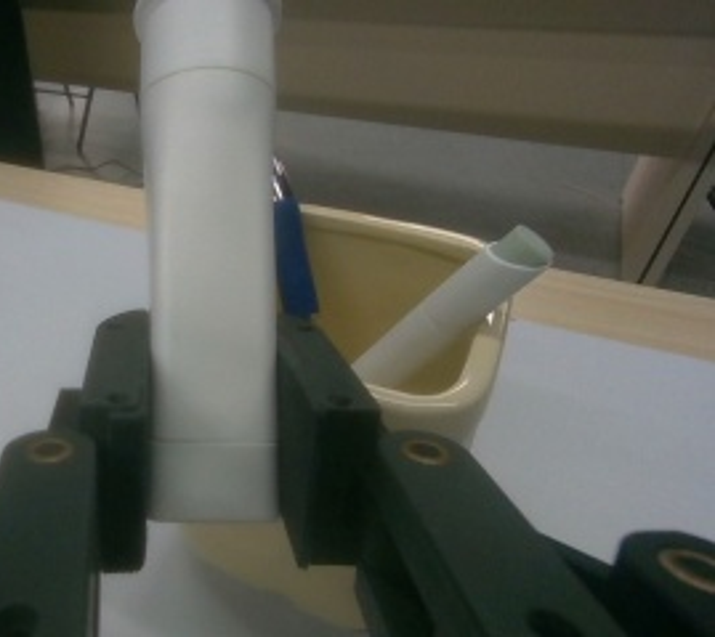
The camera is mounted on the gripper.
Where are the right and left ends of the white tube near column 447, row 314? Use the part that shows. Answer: column 540, row 237 and column 365, row 381
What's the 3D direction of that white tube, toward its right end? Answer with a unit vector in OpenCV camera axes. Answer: [0.62, -0.62, -0.47]
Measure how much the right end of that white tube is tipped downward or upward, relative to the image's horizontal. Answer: 40° upward.
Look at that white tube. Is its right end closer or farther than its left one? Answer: Closer.
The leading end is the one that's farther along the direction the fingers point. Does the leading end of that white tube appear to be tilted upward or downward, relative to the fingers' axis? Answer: Downward.
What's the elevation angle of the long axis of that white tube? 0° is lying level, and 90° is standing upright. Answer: 59°.
